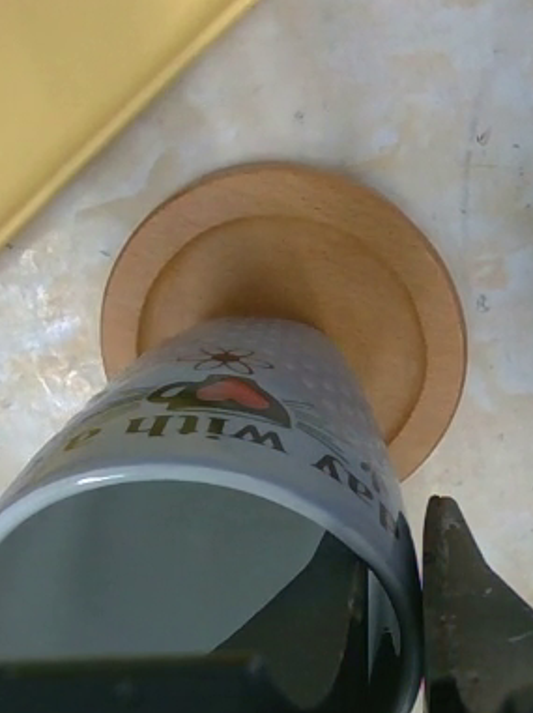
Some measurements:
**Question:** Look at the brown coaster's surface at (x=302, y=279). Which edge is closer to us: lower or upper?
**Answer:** upper

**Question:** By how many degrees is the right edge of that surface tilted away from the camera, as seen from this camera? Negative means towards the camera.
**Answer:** -7

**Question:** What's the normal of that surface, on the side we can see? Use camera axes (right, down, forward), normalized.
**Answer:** [-0.15, 0.29, -0.94]

